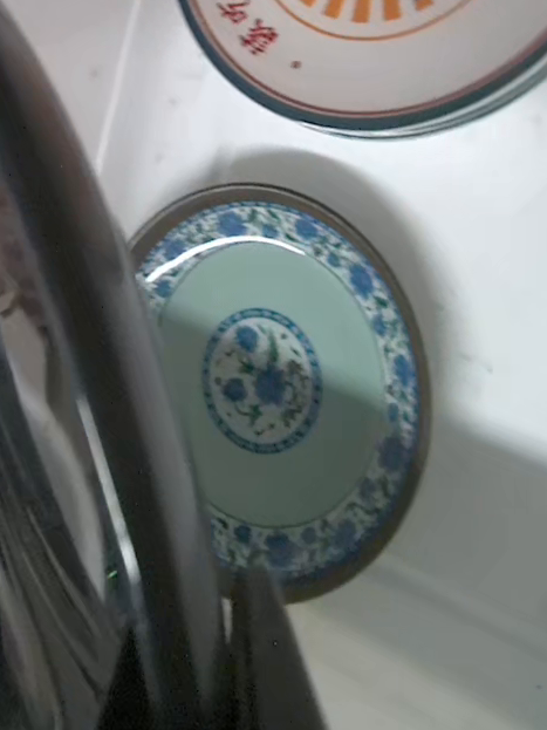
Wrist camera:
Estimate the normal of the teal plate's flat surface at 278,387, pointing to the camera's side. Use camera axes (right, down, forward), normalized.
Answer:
[-0.44, 0.09, -0.89]
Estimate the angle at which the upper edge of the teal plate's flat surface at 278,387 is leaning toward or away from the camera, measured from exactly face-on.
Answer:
7 deg toward the camera
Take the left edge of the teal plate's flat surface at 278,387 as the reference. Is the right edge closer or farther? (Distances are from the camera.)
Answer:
Closer
